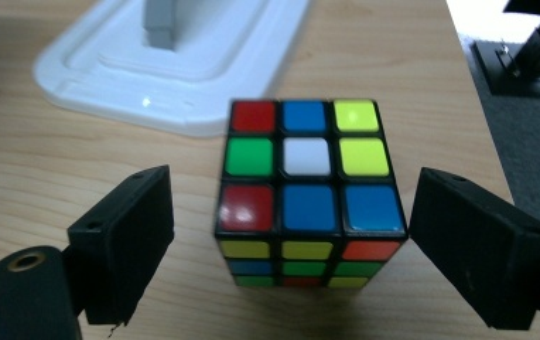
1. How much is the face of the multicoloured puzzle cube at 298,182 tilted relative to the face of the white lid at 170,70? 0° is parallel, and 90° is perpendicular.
1°
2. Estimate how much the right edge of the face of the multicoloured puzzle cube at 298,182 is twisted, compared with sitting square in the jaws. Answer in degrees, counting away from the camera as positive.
-2
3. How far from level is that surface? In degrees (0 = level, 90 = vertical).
1°
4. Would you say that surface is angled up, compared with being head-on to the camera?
Yes
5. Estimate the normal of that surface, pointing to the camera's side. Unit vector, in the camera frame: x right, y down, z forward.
(-0.01, -0.54, -0.84)
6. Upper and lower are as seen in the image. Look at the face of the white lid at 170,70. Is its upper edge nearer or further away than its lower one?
Further away
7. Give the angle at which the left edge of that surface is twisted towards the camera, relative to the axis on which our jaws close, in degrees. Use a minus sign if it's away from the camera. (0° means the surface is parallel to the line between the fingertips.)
-2
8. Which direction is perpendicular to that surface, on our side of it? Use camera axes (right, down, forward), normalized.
(-0.01, -0.55, -0.83)
